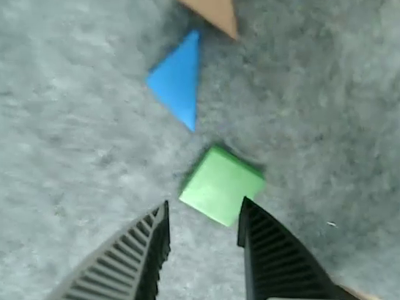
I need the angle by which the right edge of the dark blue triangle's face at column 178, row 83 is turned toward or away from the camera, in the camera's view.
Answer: toward by 7°
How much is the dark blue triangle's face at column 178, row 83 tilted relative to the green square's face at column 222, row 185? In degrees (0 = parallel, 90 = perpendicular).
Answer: 5°
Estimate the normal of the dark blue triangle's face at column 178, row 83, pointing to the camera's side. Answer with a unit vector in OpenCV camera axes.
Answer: (-0.06, 0.27, -0.96)
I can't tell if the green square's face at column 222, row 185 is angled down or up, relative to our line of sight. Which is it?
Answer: down
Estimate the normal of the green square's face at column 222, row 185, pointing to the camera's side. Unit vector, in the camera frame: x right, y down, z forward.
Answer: (-0.01, 0.19, -0.98)
